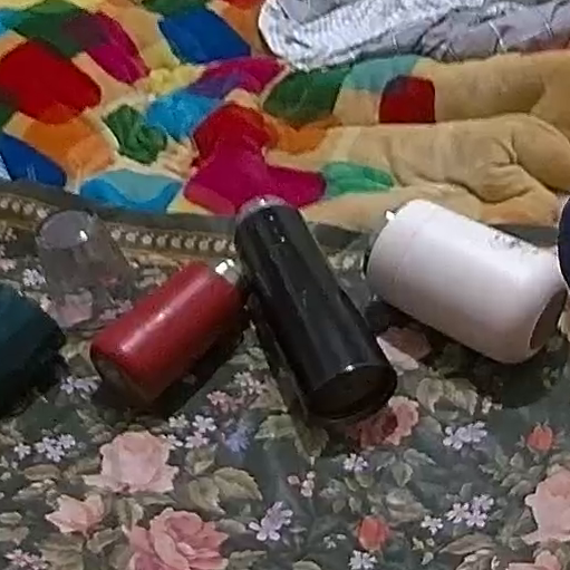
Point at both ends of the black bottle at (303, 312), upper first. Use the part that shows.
(253, 201) and (355, 422)
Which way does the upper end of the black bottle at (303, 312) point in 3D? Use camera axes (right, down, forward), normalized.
x=-0.29, y=-0.67, z=0.68
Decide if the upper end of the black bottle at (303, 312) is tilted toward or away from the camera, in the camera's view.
away from the camera
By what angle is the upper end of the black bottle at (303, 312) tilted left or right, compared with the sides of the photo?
left by 25 deg
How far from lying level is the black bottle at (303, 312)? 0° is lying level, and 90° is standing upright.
4 deg
